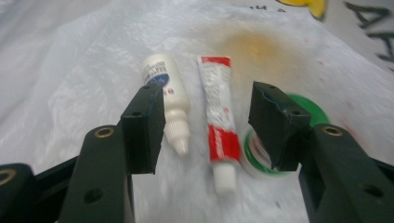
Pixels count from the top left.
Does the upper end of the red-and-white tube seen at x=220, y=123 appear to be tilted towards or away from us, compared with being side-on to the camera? away
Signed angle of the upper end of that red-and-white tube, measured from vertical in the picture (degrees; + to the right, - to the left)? -6
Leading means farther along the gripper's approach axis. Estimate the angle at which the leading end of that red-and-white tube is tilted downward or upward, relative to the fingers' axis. 37 degrees up
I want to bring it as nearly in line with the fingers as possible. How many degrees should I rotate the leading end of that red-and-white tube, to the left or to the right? turn it 2 degrees right
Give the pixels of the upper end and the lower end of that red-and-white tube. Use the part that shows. x=213, y=55 and x=228, y=194
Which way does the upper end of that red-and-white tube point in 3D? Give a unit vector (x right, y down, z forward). [-0.02, -0.81, 0.58]
